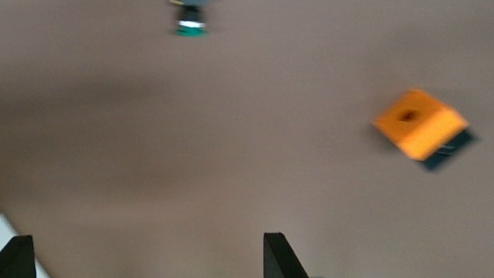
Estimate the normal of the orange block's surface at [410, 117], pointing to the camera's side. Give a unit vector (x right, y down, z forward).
x=-0.70, y=-0.57, z=-0.43
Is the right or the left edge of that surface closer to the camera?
The right edge
